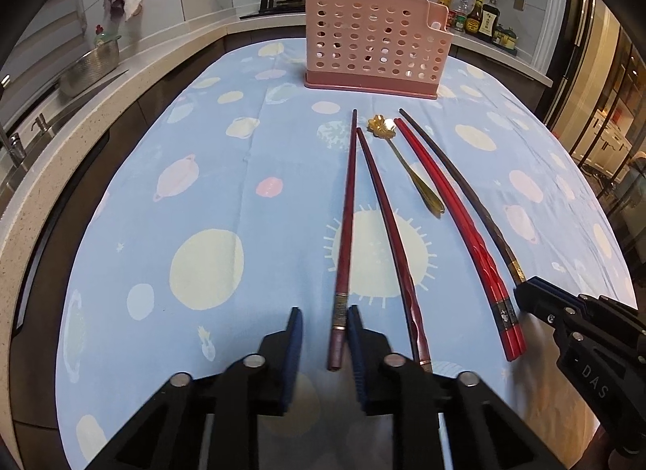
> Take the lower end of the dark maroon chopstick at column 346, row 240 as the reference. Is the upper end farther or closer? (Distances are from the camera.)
Farther.
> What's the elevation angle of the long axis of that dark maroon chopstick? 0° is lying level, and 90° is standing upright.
0°.
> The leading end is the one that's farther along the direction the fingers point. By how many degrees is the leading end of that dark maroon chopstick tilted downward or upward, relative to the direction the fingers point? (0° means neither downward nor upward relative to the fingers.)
Up by 45°.
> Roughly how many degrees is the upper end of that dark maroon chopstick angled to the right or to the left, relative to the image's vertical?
Right by 5°.
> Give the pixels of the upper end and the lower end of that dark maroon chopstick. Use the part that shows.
column 354, row 109 and column 333, row 371
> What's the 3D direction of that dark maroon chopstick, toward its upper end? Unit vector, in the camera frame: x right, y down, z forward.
(0.12, -0.83, 0.54)
